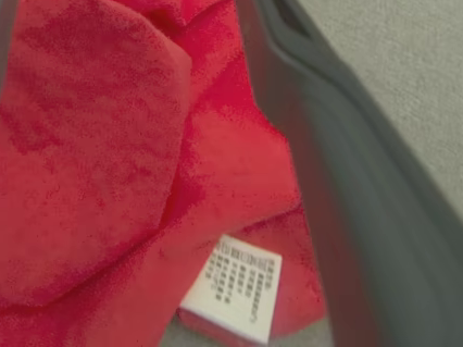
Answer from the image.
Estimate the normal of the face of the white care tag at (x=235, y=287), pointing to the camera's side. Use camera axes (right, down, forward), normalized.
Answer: (0.29, -0.25, -0.92)
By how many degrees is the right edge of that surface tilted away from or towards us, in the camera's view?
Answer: 17 degrees away
